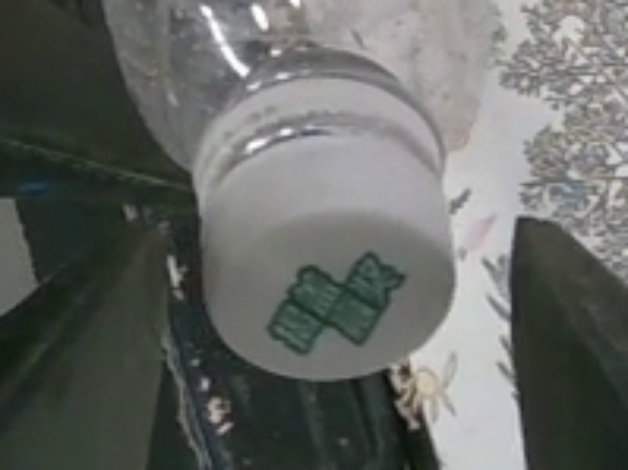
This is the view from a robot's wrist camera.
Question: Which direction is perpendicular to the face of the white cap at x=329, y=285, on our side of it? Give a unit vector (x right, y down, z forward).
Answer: [0.04, 0.63, -0.77]

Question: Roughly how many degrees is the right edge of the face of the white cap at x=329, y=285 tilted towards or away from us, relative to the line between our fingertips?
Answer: 4° away from us

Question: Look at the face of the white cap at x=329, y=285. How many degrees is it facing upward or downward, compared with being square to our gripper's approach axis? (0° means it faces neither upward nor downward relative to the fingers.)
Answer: 17° upward

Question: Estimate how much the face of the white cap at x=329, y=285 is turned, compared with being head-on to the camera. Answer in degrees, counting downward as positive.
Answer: 42

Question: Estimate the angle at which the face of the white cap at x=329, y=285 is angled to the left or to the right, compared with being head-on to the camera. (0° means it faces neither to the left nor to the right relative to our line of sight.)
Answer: 4° to the right

